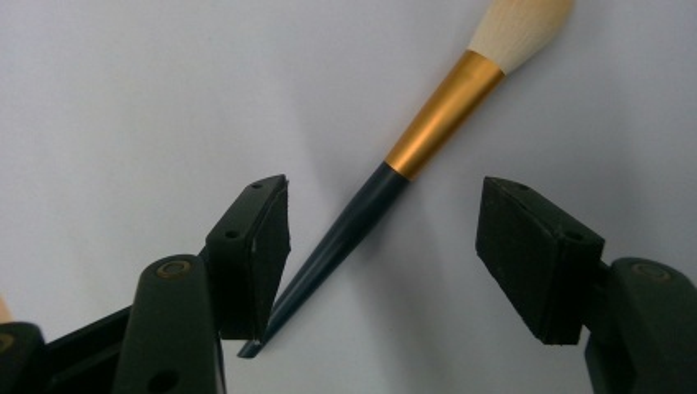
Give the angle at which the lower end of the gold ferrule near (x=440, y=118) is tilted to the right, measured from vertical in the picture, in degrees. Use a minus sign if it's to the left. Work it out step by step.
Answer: Ends: lower (x=396, y=170); upper (x=489, y=59)
Result: -40
